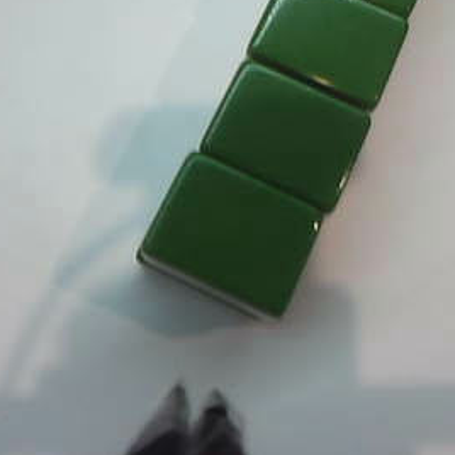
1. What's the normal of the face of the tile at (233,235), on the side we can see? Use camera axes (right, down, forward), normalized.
(0.05, -0.16, -0.99)
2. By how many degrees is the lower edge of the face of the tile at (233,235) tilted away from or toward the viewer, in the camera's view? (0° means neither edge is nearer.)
Toward by 9 degrees.
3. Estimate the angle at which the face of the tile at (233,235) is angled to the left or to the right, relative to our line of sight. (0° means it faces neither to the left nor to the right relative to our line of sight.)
Right by 3 degrees.
